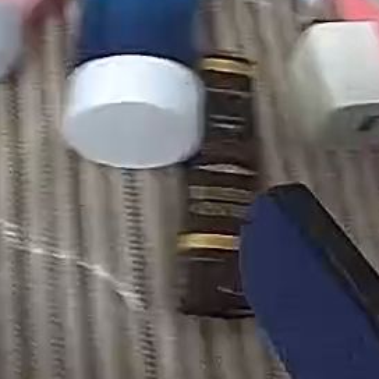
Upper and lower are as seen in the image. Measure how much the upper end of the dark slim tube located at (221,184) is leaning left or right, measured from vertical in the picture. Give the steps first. Ends: upper (237,51); lower (199,317)
Result: 8 deg right
